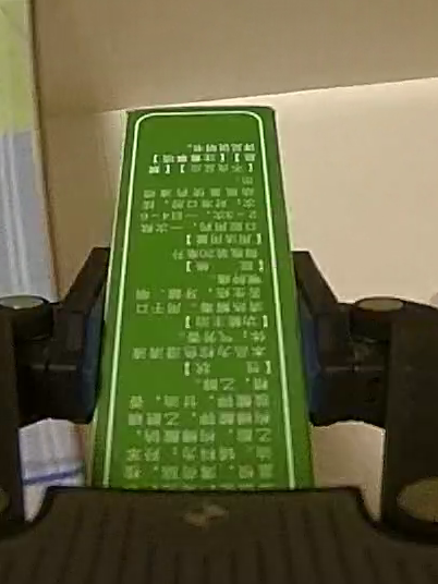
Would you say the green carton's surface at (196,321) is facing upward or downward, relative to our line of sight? up
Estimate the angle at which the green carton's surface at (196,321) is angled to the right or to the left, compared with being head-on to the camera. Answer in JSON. {"direction": "left", "degrees": 4}
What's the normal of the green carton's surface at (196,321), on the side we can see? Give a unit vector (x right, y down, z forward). [-0.04, -0.61, -0.79]
